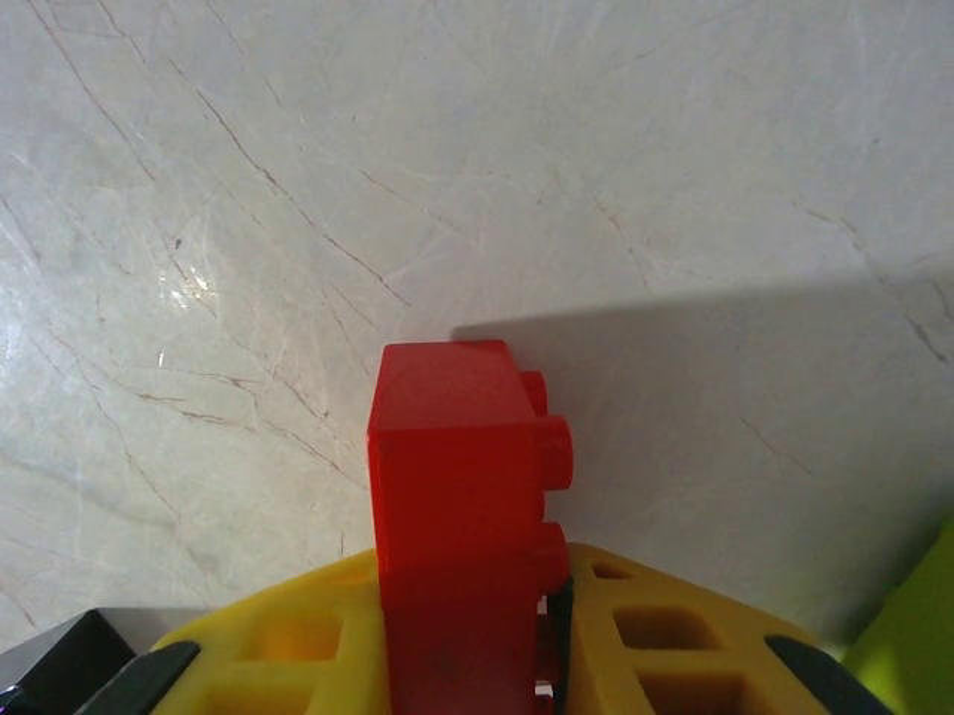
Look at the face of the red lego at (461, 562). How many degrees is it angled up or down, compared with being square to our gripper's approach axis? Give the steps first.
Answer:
Normal (right, down, forward): (0.07, 0.31, -0.95)
Fingers: (-0.01, -0.44, 0.90)
Result: Up by 8 deg.
